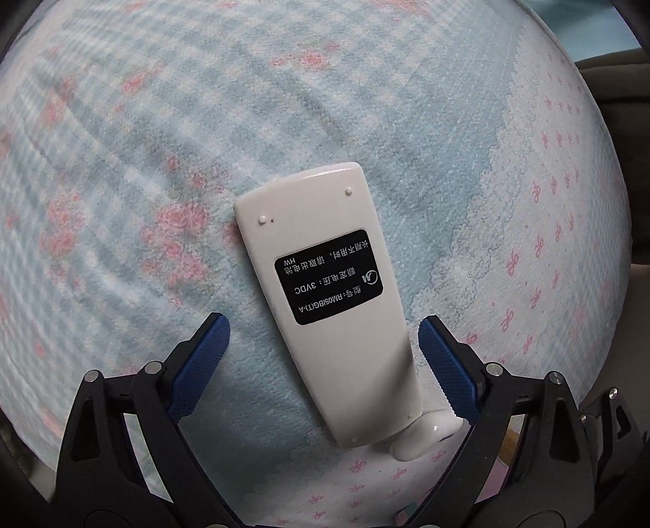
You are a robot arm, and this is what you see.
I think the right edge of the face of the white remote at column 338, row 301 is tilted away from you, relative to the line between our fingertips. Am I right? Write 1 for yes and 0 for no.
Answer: 1
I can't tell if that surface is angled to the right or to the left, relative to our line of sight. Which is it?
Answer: Right.
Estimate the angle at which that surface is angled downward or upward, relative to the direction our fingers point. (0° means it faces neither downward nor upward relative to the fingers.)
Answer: Up by 9 degrees.
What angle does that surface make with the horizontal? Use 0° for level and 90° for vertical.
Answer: 2 degrees.
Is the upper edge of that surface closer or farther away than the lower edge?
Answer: Closer.
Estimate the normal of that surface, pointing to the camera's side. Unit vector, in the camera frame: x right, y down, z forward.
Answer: [0.17, 0.16, -0.97]
